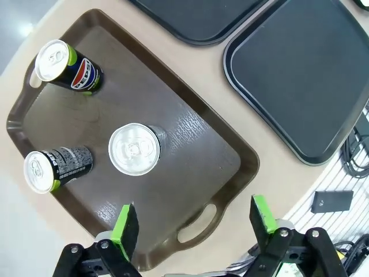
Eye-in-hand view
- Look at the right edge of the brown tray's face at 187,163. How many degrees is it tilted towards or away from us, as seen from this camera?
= 0°
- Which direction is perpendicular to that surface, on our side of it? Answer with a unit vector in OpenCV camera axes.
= (-0.01, 0.06, -1.00)
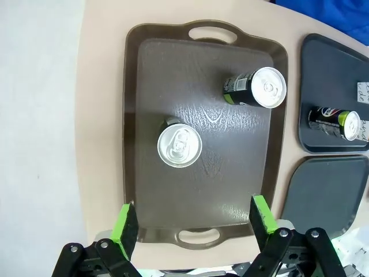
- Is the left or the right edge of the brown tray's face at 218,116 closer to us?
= Left
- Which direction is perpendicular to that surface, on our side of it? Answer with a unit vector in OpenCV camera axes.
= (0.13, 0.18, -0.97)
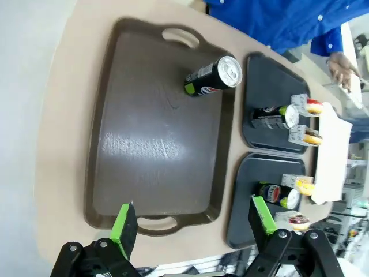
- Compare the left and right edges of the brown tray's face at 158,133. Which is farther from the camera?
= Right
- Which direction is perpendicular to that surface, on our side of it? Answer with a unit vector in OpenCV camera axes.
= (0.47, 0.02, -0.88)
